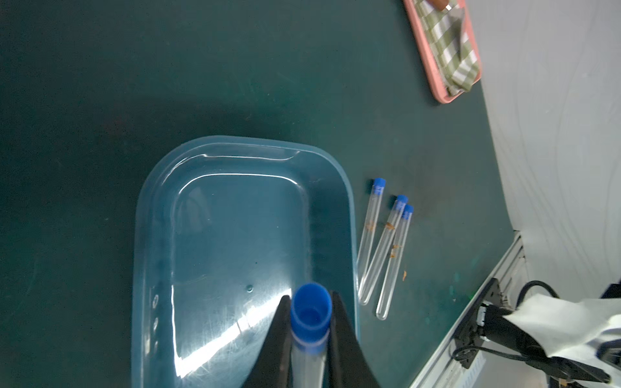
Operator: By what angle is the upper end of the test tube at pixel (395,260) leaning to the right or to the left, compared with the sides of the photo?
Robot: 14° right
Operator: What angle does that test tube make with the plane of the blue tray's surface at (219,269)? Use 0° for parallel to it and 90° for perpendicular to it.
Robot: 3°
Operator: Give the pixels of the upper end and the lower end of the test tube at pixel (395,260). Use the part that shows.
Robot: (409,204) and (380,319)
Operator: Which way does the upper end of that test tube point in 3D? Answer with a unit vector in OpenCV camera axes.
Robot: [0.35, -0.91, 0.20]
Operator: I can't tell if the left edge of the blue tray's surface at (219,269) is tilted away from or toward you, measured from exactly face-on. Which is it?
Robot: toward
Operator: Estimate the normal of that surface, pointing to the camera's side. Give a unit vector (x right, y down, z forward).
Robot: [0.54, -0.03, -0.84]
